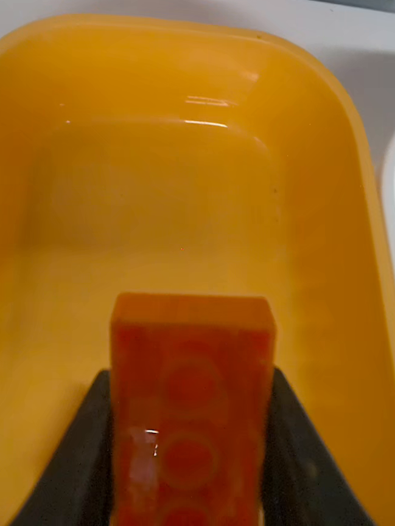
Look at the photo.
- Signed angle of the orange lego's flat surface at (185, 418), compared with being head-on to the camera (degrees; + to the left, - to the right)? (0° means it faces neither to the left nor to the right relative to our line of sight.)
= -1
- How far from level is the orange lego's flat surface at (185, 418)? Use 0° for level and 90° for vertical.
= 25 degrees
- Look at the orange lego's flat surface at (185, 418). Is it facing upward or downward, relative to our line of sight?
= down
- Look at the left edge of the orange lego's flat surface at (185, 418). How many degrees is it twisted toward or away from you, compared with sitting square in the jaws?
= 0 degrees
